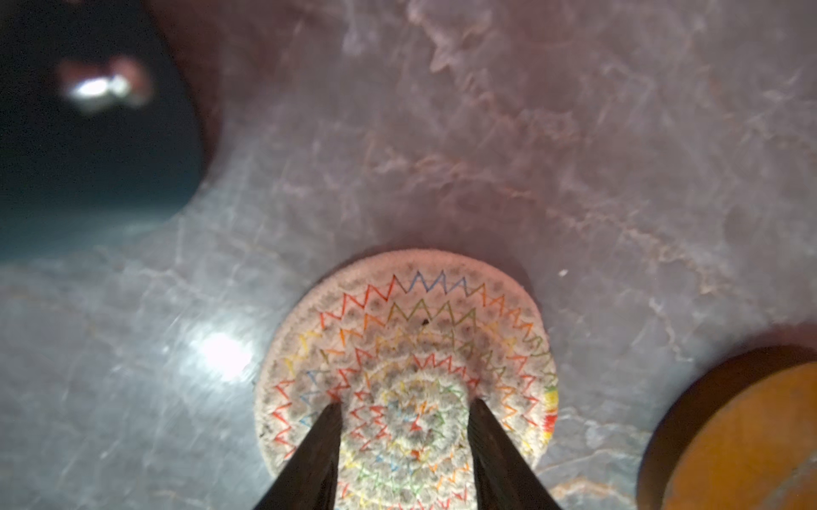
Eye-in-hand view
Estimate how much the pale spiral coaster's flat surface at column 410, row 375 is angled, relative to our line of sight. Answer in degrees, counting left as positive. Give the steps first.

Normal (right, down, forward): [0.09, 0.22, -0.97]
Result: -7

